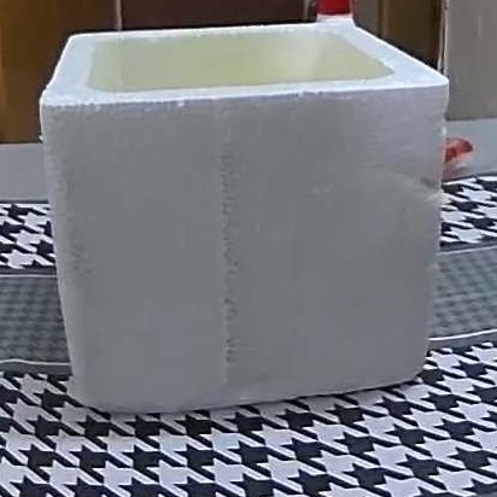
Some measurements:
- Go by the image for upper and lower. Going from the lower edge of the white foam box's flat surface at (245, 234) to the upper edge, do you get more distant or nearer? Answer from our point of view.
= Nearer
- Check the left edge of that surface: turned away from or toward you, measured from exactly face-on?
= Toward me
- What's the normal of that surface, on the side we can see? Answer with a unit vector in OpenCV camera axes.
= (0.15, 0.44, -0.89)
